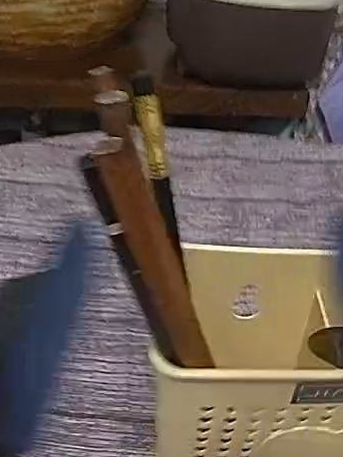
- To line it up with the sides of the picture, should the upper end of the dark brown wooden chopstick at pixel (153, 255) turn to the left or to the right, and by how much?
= turn it 21° right
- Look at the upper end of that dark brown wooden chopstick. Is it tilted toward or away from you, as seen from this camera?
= toward
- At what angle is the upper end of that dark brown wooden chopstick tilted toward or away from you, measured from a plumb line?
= 3° toward
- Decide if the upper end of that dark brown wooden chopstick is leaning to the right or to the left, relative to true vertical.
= left
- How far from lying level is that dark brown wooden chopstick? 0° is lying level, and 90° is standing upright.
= 71°
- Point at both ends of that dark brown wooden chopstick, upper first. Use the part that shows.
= (109, 138) and (200, 370)
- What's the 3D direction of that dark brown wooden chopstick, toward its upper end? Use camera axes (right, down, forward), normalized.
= x=-0.26, y=-0.76, z=-0.59
